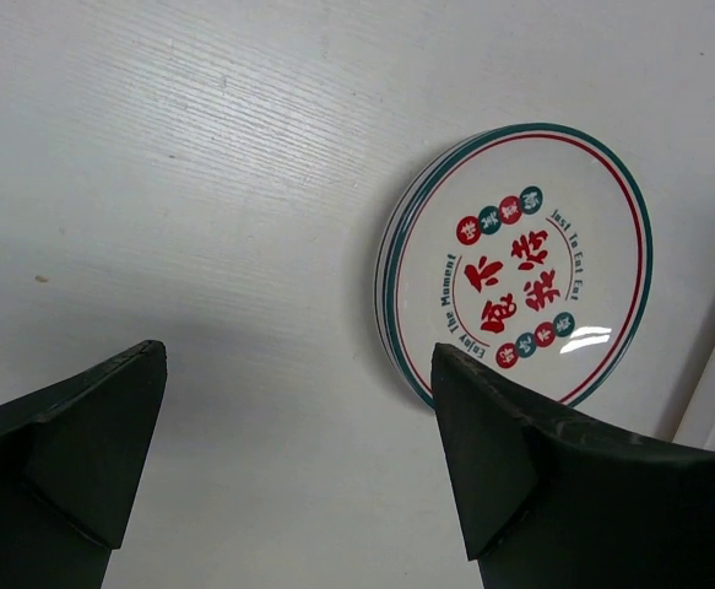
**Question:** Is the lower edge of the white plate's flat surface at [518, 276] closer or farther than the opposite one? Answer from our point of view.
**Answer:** Farther

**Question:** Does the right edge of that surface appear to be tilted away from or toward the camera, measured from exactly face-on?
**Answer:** Away from the camera

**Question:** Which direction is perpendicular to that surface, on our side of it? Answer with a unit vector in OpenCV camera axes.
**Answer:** x=0.35, y=0.20, z=-0.92

